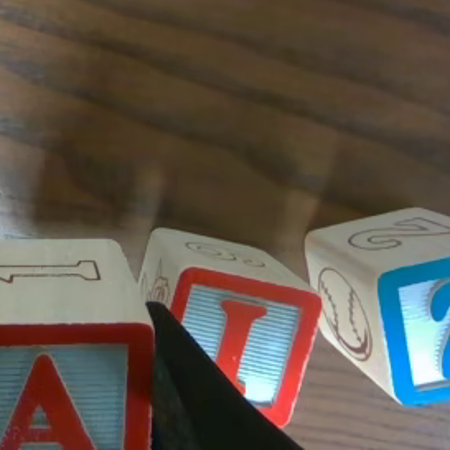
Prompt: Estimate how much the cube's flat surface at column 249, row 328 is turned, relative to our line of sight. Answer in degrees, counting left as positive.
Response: -20

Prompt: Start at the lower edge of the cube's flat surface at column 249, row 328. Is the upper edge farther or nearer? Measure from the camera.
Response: nearer

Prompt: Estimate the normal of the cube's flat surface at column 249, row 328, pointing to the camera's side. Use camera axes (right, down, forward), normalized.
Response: x=0.30, y=0.23, z=-0.93

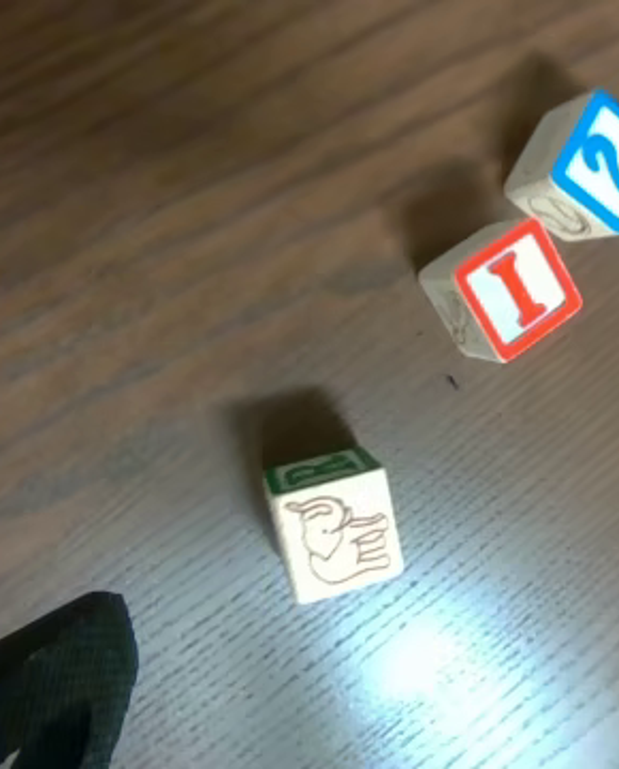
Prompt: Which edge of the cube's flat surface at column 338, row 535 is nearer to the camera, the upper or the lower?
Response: upper

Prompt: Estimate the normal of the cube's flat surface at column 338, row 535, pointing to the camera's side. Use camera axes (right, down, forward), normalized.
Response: x=0.16, y=0.12, z=-0.98

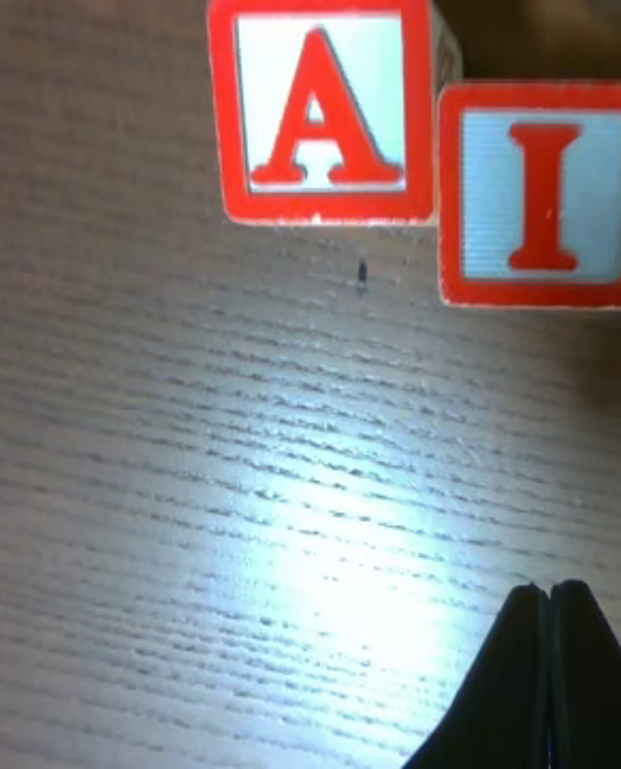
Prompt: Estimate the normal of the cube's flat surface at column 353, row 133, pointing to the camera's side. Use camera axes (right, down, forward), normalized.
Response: x=-0.34, y=0.24, z=-0.91

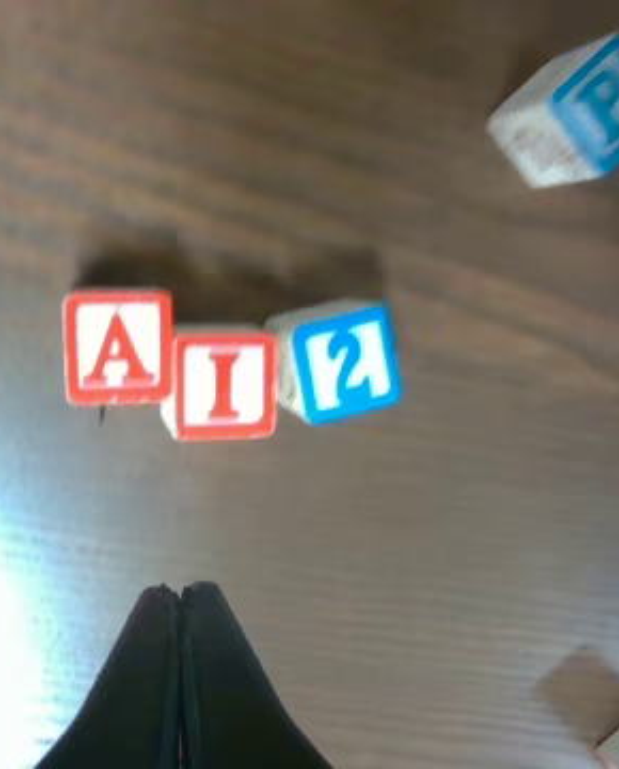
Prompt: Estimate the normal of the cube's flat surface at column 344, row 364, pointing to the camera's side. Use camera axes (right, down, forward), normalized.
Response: x=0.33, y=0.16, z=-0.93

